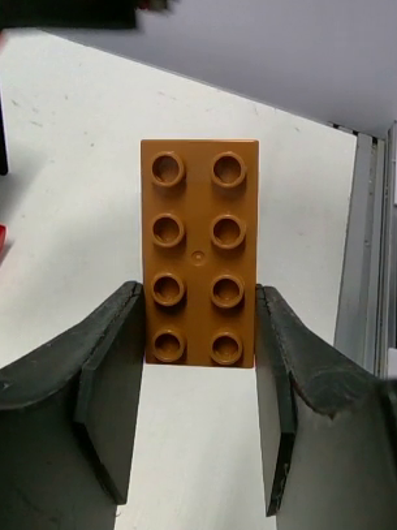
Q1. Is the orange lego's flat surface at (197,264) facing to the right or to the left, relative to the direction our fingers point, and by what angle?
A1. To the left by 5°.

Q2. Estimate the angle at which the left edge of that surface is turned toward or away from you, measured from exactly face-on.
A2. Away from me by 7°.

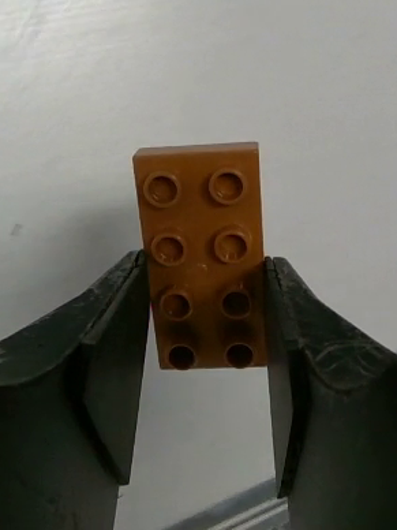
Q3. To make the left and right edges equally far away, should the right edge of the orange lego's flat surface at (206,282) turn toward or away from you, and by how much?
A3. Turn it away from me by 3°.

